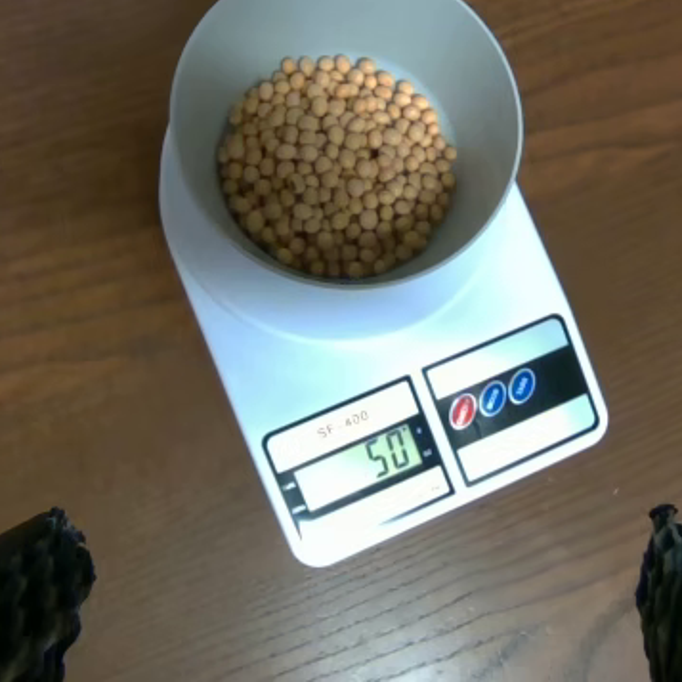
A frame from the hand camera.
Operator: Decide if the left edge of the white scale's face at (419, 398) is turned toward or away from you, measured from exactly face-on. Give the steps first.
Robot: Normal (right, down, forward): (0.10, 0.00, -0.99)
Result: toward me
